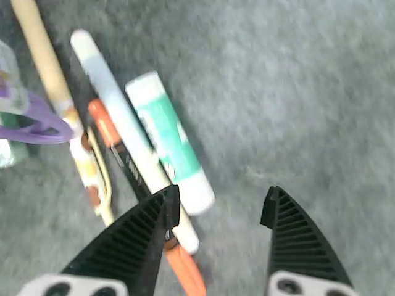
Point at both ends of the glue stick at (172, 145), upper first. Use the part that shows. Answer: (137, 77) and (206, 210)
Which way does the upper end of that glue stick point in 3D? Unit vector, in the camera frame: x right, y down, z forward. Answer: (-0.45, -0.88, -0.16)
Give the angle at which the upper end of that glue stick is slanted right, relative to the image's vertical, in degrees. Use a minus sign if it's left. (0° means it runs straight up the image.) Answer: -28
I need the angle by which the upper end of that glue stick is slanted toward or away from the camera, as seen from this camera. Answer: 7 degrees toward the camera
